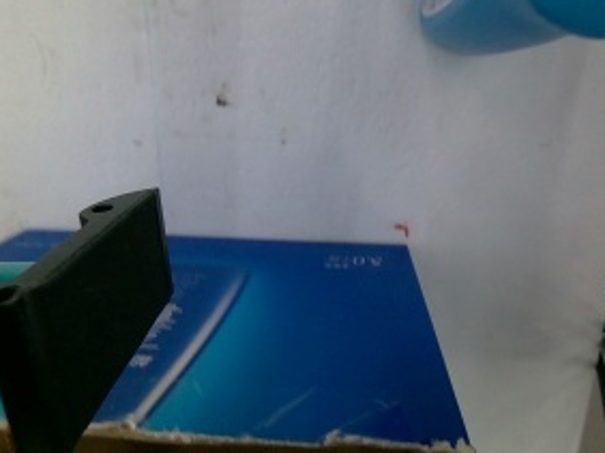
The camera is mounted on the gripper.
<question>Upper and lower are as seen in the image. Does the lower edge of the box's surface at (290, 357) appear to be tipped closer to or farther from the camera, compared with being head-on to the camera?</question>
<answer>closer to the camera</answer>
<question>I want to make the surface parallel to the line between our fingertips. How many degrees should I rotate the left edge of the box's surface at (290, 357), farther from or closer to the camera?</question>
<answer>turn it farther from the camera by 3°</answer>
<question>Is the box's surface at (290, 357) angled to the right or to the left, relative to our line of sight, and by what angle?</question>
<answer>0°</answer>
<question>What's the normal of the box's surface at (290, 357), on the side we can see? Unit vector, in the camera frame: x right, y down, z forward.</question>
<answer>(0.02, -0.94, -0.35)</answer>
